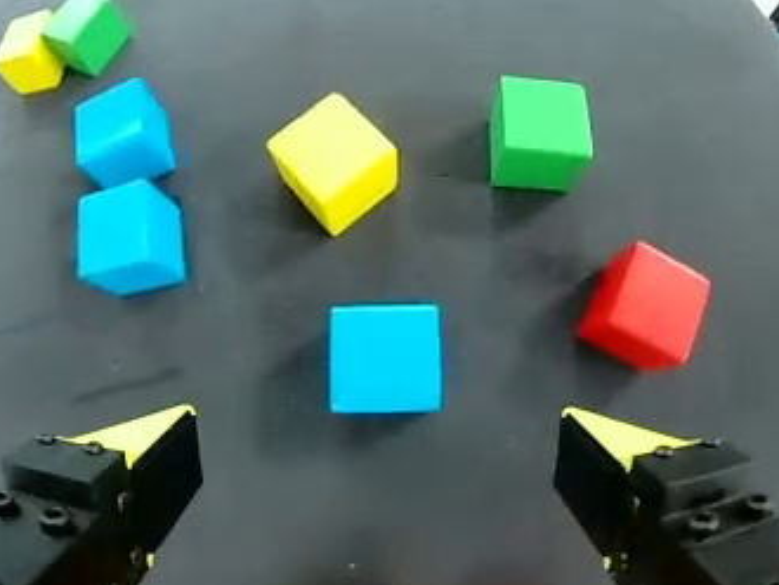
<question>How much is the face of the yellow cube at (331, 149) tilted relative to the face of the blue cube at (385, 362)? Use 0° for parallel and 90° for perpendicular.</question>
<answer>1 degree</answer>
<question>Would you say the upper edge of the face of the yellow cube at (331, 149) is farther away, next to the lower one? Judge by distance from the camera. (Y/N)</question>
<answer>Y</answer>
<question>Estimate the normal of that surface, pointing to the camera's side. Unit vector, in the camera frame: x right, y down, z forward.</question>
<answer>x=-0.02, y=-0.23, z=-0.97</answer>
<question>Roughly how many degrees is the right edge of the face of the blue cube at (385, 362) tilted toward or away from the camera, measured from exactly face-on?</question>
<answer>2 degrees toward</answer>
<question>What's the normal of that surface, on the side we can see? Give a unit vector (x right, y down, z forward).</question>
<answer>x=-0.03, y=-0.23, z=-0.97</answer>
